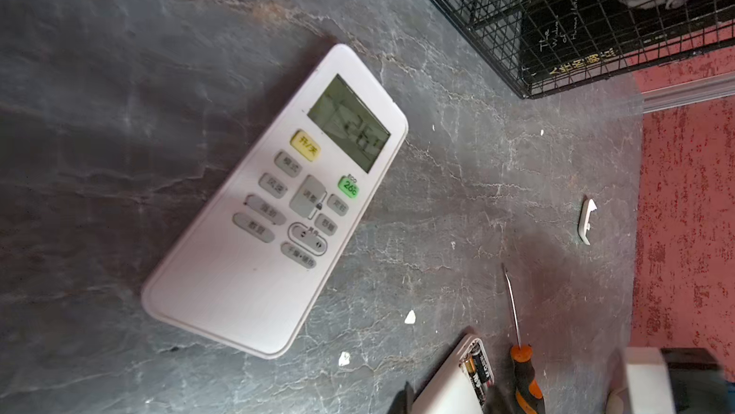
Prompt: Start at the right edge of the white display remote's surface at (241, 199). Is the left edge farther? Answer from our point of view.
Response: no

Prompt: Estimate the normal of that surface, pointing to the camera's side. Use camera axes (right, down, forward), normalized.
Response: x=0.57, y=-0.03, z=-0.82

